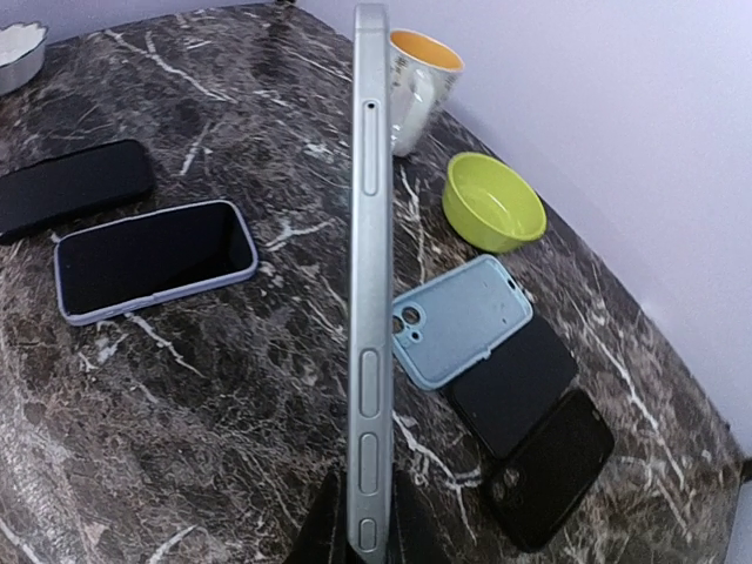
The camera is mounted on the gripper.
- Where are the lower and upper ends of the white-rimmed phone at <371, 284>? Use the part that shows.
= <368, 563> and <372, 5>
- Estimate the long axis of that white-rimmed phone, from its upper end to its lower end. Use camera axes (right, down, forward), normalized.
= [-0.01, 0.99, -0.11]
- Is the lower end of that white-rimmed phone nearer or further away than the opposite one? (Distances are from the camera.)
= nearer
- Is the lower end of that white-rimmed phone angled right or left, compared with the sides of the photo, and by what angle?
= 0°
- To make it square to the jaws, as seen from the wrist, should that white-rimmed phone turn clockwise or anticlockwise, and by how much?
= turn it anticlockwise by 1°
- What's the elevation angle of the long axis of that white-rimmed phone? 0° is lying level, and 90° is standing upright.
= 26°
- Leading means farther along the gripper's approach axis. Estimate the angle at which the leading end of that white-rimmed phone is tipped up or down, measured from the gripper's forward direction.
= up by 58°
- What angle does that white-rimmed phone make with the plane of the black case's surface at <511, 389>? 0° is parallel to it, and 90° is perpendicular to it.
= 26°
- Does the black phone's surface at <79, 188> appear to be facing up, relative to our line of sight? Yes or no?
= yes
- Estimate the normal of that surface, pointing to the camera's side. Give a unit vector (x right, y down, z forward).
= [0.36, -0.52, -0.78]
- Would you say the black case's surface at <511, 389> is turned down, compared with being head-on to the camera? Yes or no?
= no
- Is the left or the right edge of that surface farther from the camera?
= right
